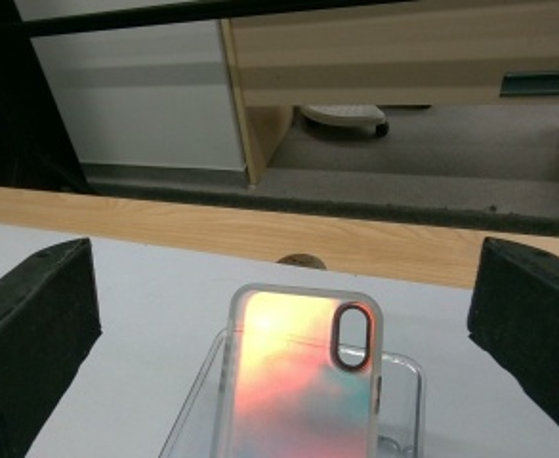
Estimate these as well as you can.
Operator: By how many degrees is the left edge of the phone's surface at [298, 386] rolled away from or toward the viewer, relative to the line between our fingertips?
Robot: Away from the viewer by 12 degrees.
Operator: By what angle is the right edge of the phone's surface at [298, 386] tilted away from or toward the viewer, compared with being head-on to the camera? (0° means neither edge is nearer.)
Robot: Toward the viewer by 5 degrees.
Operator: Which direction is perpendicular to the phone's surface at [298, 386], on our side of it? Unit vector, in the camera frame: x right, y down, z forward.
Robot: [-0.12, -0.41, -0.90]
